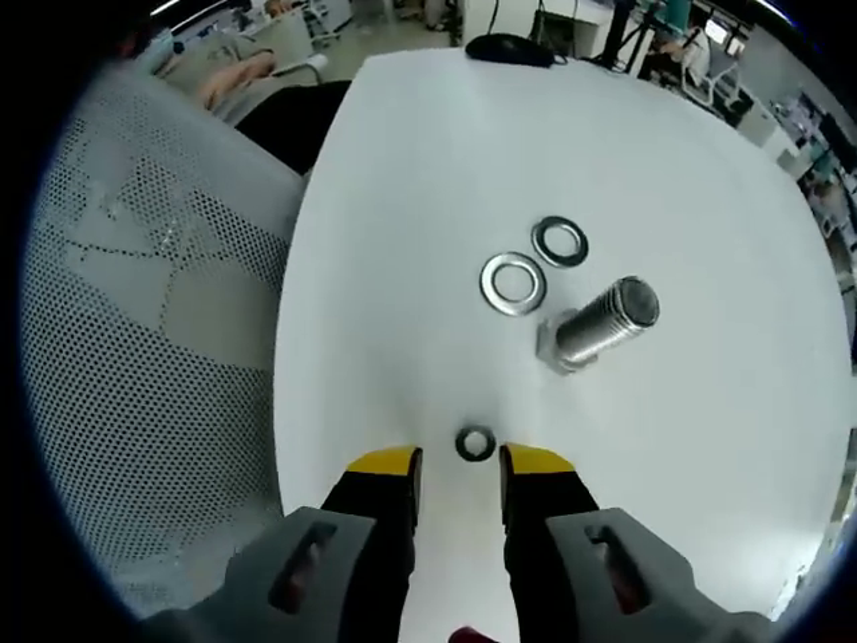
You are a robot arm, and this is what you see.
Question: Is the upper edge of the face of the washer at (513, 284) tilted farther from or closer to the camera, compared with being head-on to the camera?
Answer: Farther from the camera.

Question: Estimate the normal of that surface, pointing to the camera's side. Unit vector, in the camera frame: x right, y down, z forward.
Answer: [-0.09, -0.28, -0.96]

